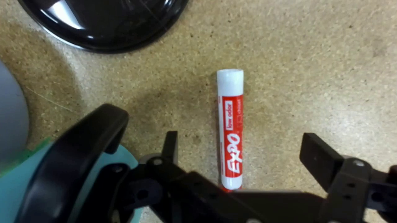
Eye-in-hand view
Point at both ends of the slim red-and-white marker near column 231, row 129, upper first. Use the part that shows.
column 230, row 69 and column 232, row 191

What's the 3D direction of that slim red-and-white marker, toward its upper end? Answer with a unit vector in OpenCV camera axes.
[-0.05, -0.96, -0.28]

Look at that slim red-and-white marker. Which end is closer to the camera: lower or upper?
The upper end.

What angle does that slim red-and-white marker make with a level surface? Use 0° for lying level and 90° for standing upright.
0 degrees.

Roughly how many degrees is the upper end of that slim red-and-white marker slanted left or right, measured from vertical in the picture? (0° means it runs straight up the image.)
1 degree left.

